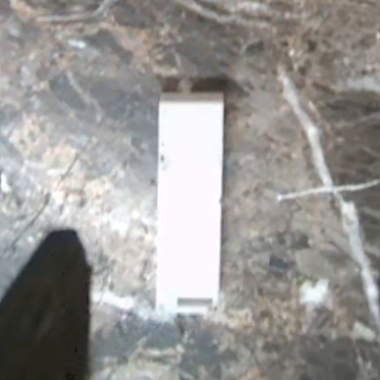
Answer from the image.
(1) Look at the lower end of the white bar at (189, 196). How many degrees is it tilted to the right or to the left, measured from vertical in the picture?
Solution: 1° left.
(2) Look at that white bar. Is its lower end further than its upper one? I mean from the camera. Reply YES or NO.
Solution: YES
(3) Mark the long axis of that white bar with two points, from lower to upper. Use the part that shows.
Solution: (187, 312) and (191, 91)
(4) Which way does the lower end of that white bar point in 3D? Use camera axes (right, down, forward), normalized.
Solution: (-0.01, 0.89, 0.45)
